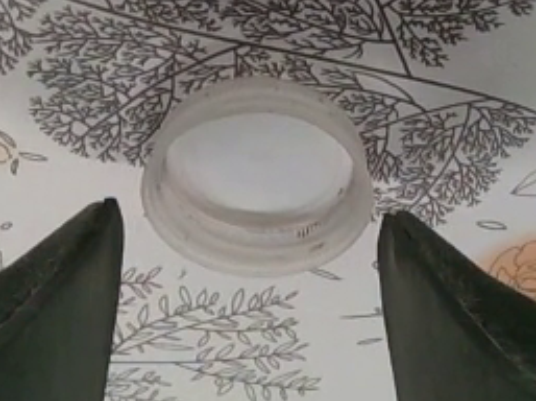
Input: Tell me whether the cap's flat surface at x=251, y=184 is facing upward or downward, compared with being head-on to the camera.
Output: Downward
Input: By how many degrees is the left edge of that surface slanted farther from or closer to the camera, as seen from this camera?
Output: 3 deg farther from the camera
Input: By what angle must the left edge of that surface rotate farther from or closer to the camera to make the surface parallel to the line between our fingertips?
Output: Turn it 2 deg closer to the camera
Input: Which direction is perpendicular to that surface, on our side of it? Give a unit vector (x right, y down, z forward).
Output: [-0.03, 0.70, -0.72]
